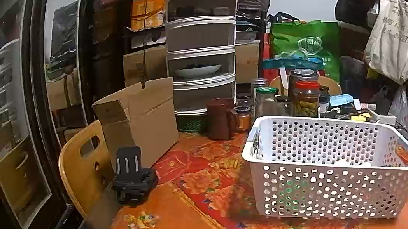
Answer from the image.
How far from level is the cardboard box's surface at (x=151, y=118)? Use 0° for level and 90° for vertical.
90 deg.
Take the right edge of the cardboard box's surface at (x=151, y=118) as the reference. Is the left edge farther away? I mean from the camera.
No.
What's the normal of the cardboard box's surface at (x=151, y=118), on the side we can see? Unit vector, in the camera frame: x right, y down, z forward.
x=0.91, y=0.02, z=-0.41
